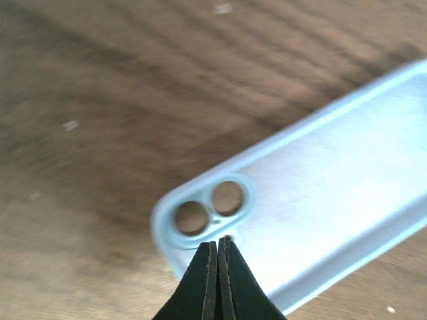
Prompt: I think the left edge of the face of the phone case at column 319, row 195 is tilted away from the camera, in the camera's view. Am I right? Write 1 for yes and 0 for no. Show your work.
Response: Normal (right, down, forward): (0.23, 0.14, -0.96)
Result: 0

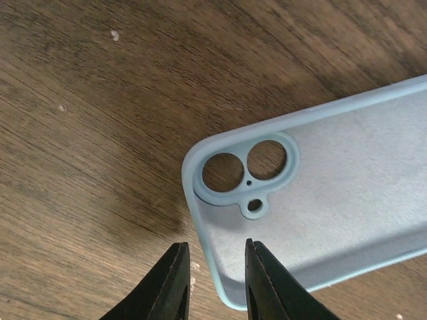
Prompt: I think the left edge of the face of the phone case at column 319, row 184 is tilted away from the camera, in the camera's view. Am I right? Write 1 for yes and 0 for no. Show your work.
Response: Normal (right, down, forward): (0.14, 0.27, -0.95)
Result: 0

